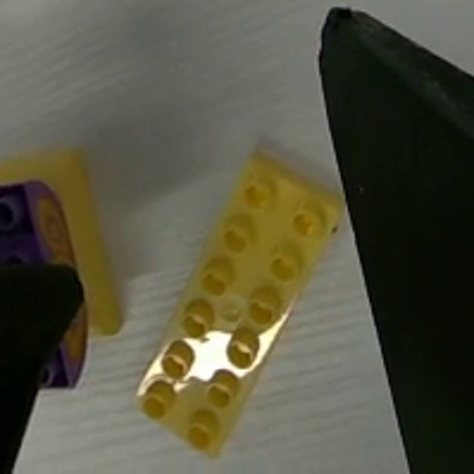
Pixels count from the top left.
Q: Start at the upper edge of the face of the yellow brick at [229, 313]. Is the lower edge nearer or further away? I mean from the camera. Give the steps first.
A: Normal (right, down, forward): x=-0.29, y=0.33, z=-0.90
Result: Further away
